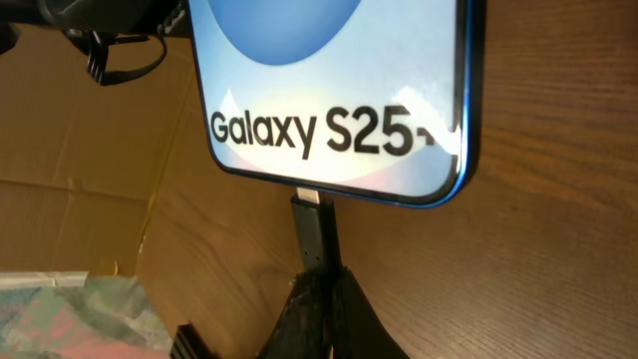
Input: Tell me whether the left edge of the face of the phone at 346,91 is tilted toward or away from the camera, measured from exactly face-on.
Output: Away
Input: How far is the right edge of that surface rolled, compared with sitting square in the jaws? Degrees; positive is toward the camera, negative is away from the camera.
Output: 32
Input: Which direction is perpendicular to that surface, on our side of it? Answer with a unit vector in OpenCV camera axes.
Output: (-0.53, 0.28, -0.80)
